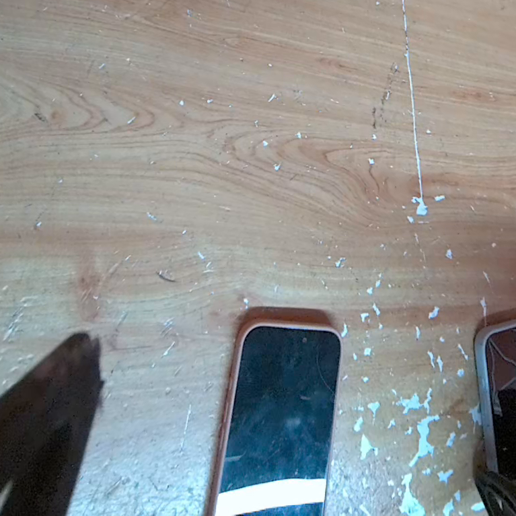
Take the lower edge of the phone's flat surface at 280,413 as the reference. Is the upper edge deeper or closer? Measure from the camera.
closer
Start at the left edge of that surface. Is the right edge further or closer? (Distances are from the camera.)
further
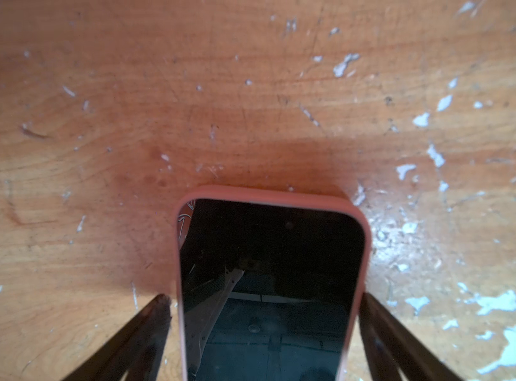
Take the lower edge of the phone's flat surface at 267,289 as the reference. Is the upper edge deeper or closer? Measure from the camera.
closer
